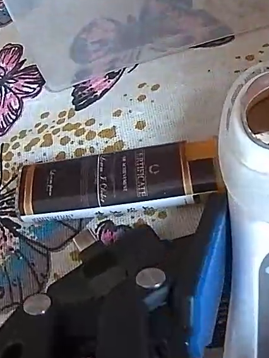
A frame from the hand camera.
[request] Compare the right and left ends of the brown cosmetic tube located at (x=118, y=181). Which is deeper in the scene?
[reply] Left
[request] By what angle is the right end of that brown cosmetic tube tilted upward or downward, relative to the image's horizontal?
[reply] Up by 8°
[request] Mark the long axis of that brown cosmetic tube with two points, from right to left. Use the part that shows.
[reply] (x=220, y=165) and (x=16, y=194)
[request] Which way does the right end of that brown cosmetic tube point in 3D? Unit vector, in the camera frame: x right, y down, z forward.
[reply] x=0.96, y=-0.15, z=-0.21
